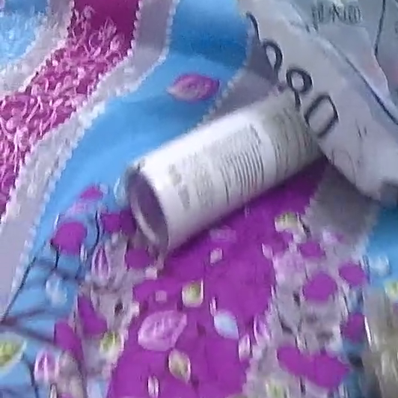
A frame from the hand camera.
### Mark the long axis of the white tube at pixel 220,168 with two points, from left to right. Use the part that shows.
135,221 and 308,120

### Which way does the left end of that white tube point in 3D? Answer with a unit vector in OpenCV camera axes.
[-0.79, 0.44, -0.43]

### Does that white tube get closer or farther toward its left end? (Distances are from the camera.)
closer

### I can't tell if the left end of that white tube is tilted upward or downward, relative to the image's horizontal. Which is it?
downward

